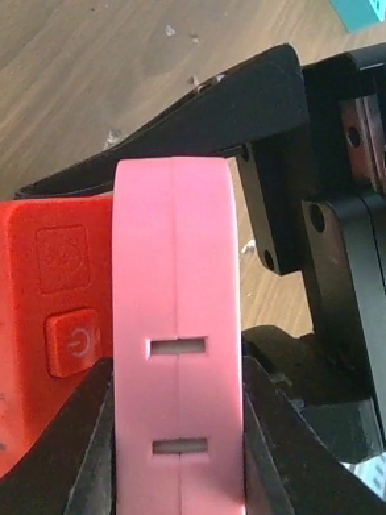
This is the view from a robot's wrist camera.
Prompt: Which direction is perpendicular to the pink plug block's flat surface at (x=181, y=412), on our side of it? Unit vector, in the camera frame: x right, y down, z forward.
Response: [0.08, 0.01, -1.00]

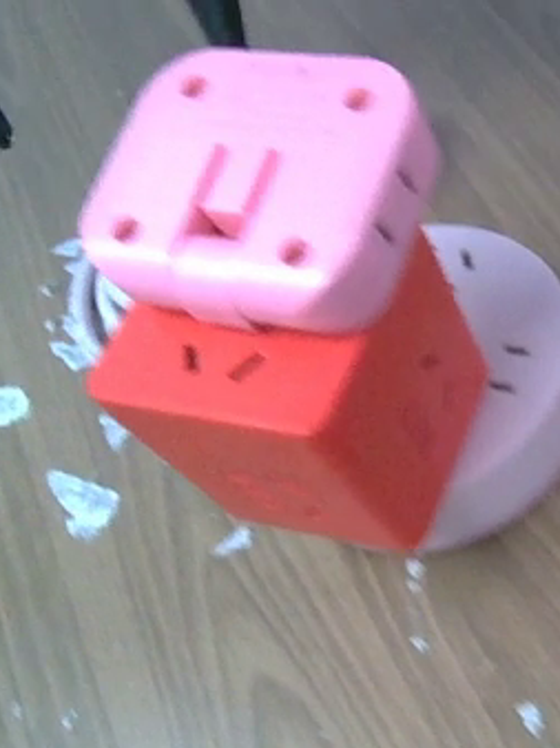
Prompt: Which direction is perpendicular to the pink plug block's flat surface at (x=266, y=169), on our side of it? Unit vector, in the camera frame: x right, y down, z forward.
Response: [-0.48, -0.45, -0.75]

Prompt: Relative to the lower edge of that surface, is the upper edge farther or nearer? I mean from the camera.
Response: farther

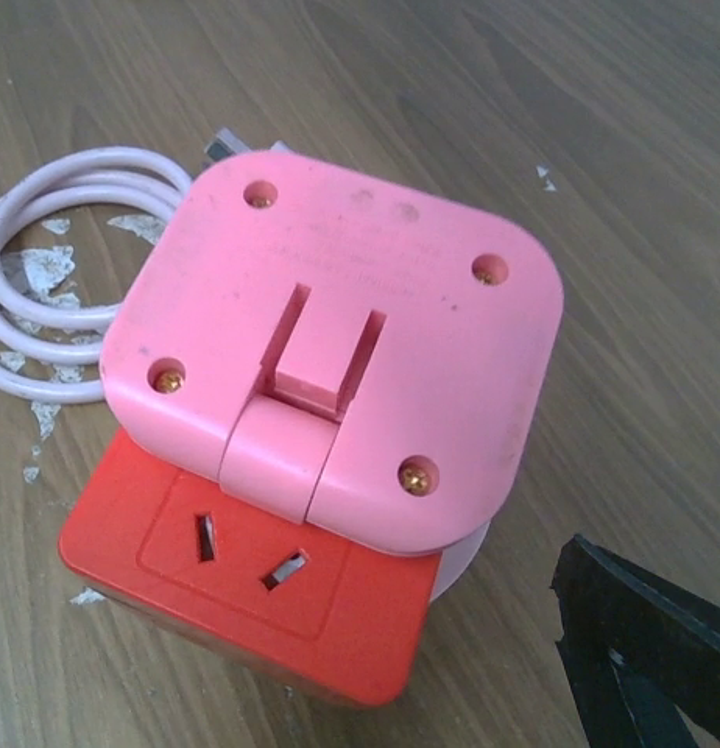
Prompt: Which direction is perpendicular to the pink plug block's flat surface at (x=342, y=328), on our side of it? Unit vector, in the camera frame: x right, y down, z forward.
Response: [0.09, -0.36, -0.93]

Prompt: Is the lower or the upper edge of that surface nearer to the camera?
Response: lower

